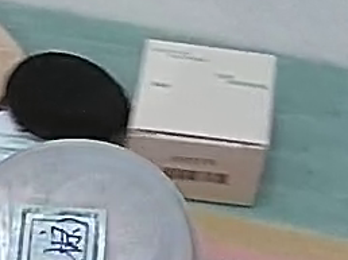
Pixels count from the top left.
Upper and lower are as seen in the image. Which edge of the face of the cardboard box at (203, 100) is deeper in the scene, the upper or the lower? upper
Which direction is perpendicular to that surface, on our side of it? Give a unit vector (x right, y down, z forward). [0.04, -0.49, -0.87]
